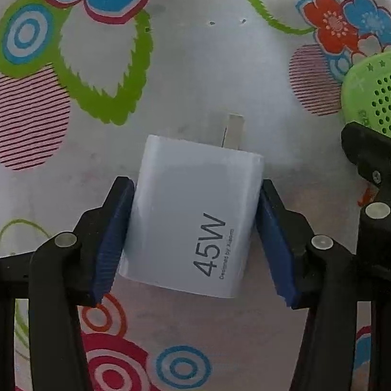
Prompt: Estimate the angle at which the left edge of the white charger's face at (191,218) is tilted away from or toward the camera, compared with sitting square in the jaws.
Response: 6 degrees away

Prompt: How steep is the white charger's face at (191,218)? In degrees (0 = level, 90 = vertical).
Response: 6 degrees

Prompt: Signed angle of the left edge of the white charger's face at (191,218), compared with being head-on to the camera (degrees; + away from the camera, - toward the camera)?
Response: 5

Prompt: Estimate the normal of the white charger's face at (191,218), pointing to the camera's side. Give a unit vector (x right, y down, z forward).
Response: (-0.08, -0.06, -1.00)

